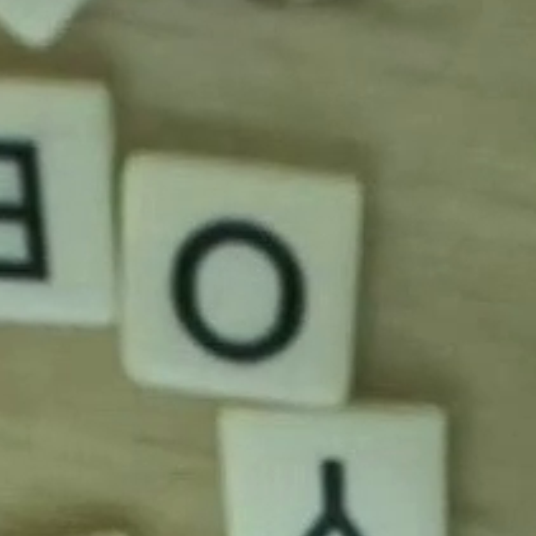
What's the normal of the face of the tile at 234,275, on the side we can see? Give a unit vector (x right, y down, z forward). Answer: [-0.20, 0.30, -0.93]
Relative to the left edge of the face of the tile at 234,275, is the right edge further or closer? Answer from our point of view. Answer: closer
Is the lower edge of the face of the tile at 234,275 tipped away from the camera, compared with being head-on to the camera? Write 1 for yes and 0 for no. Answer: 1
